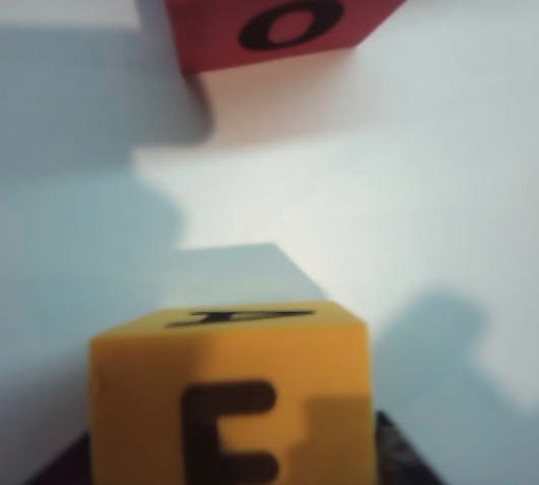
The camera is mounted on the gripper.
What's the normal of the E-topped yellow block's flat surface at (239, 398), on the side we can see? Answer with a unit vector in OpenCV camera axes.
(-0.01, 0.00, -1.00)
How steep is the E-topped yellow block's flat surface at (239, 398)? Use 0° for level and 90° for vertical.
11 degrees
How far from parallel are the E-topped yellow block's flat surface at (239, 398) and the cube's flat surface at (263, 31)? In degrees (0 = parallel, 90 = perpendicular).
82 degrees
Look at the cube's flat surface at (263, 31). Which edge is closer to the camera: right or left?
left
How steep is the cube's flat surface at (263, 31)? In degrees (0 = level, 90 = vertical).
89 degrees
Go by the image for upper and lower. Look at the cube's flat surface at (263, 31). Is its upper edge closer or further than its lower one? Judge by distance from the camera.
closer
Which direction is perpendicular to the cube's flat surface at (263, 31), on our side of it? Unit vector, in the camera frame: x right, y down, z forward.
(0.21, 0.97, 0.14)
